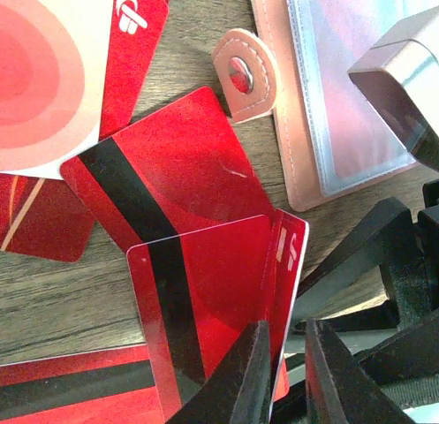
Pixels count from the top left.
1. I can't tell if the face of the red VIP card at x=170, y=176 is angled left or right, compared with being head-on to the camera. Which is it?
Right
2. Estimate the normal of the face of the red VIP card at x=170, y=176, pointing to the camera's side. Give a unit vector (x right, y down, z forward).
(0.39, 0.16, -0.91)
